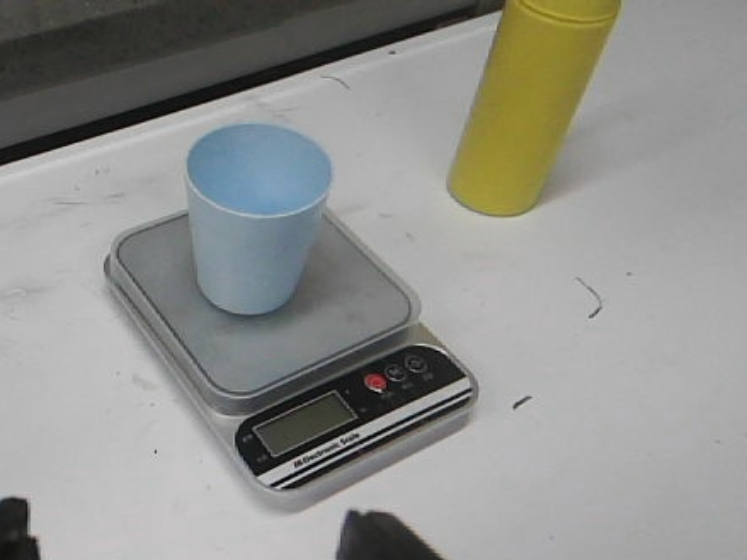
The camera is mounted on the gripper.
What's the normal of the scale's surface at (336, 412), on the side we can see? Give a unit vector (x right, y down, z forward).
[0.26, -0.64, -0.72]
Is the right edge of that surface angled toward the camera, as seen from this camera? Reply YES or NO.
NO
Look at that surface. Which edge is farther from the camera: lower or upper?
the upper edge
